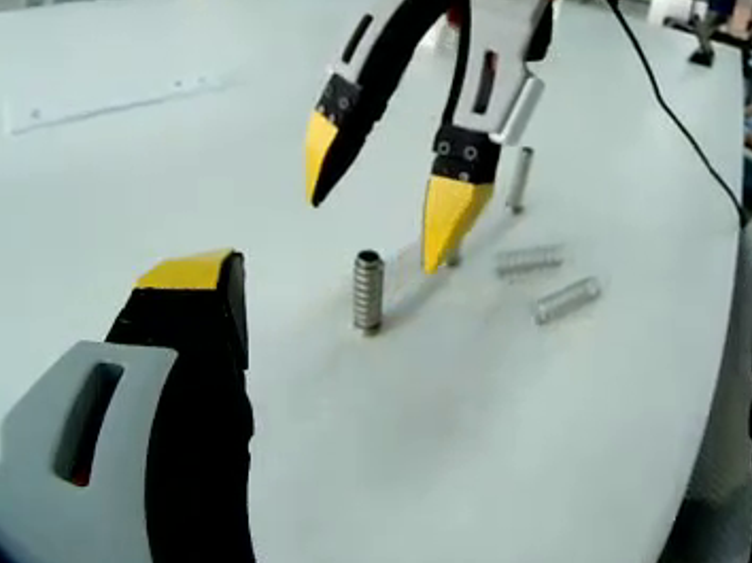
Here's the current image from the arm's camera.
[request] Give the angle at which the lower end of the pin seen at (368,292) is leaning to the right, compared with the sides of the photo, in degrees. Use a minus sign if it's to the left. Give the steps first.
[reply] Ends: lower (367,334); upper (369,251)
Result: -2
